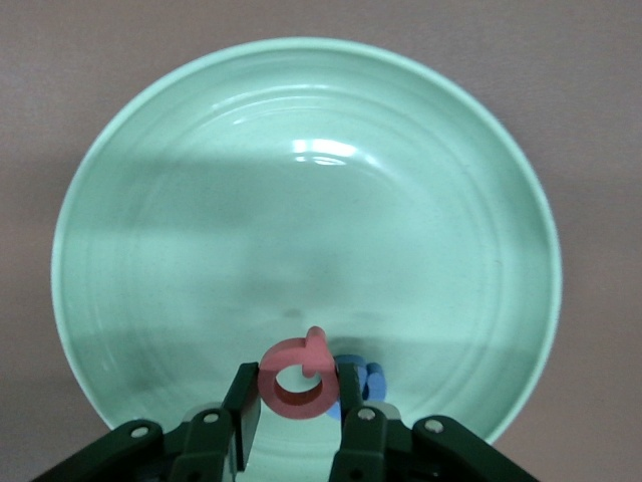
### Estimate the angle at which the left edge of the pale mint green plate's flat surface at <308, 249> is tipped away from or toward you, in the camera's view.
3 degrees away from me

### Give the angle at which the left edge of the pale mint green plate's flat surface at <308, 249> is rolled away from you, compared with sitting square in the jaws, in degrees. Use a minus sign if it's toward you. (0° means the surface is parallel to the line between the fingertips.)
1

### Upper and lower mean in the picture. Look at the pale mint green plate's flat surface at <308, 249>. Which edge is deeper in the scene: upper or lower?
the lower edge

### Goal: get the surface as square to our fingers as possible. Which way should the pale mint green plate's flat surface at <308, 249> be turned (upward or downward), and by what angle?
turn it 6 degrees upward

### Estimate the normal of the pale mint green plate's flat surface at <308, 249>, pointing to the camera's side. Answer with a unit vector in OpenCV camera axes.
(-0.01, 0.22, -0.98)

